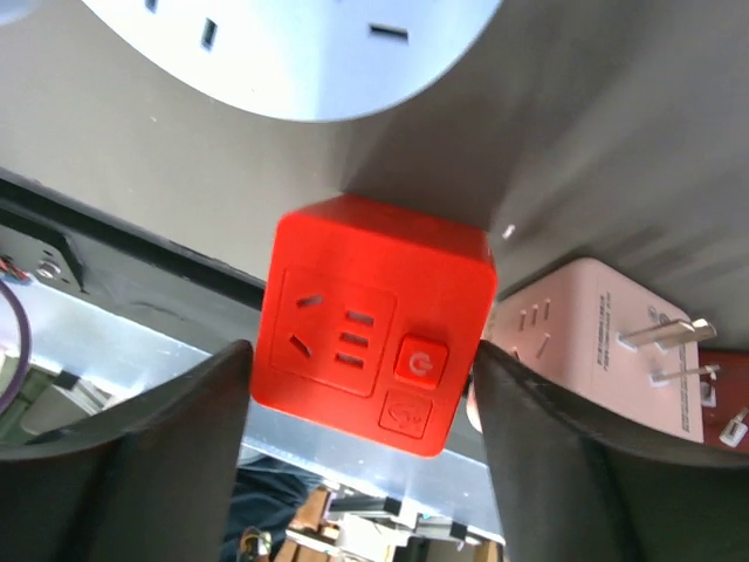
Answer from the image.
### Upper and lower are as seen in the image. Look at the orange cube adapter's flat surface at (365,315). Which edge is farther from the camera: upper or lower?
Lower

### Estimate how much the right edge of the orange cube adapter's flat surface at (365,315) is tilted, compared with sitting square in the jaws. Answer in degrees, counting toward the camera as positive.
12

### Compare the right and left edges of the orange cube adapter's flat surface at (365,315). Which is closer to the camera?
Right

